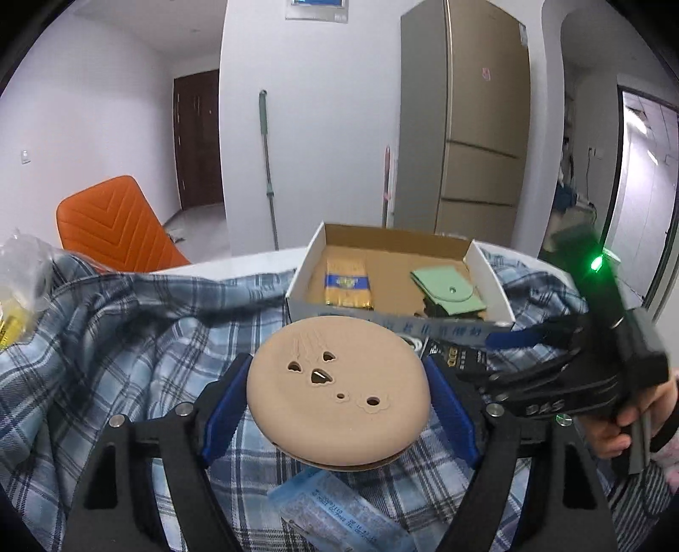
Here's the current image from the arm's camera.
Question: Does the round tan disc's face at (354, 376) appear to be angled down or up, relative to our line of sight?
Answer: up

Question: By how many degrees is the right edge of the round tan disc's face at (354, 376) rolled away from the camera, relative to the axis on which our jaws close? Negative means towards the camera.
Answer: 3

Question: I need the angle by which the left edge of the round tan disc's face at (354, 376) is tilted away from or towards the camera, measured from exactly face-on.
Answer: towards the camera by 8°

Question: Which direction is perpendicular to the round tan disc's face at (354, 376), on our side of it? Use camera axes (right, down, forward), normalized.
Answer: [0.07, -0.85, -0.52]

